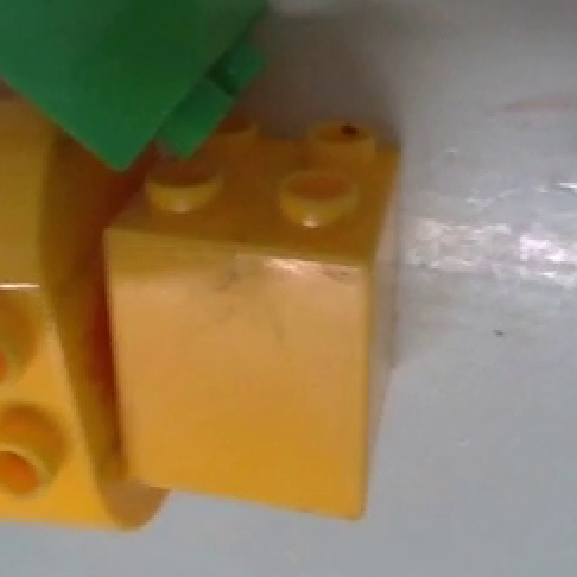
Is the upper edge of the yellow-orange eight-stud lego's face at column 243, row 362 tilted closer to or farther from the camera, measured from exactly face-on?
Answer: closer
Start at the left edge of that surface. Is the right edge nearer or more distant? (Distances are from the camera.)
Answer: nearer
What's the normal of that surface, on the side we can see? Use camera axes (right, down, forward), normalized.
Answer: [-0.22, 0.54, -0.81]
